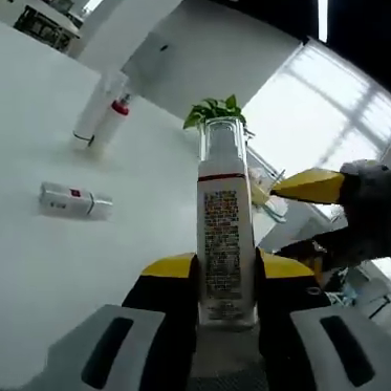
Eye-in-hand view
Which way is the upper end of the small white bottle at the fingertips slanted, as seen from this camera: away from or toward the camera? away
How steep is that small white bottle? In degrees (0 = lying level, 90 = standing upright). 36°
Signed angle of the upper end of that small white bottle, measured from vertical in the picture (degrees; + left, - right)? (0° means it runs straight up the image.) -1
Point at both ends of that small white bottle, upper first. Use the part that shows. (226, 117) and (223, 329)
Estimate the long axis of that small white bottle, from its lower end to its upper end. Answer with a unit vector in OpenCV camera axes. x=0.07, y=-0.93, z=0.36
